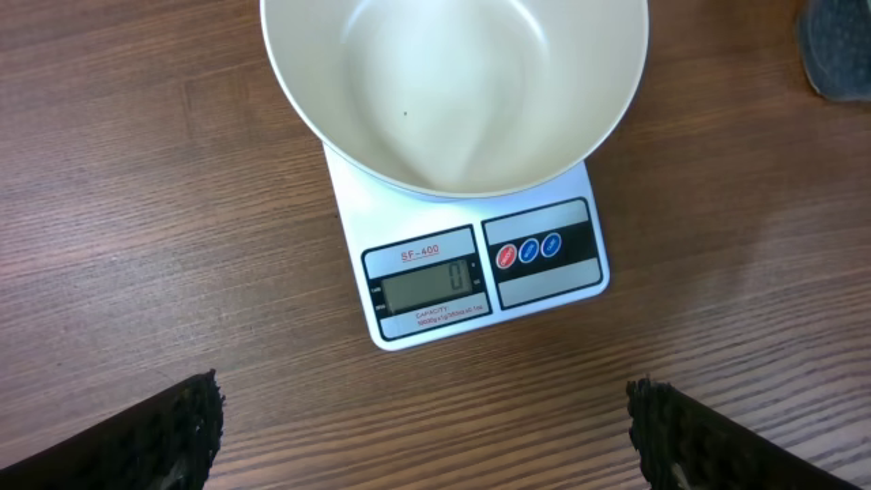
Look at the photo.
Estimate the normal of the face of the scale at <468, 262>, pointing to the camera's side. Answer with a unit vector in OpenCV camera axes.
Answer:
(0.11, 0.03, -0.99)
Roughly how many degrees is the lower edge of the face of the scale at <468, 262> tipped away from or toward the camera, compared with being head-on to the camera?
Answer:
4 deg away from the camera
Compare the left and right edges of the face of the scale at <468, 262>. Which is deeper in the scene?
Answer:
the right edge
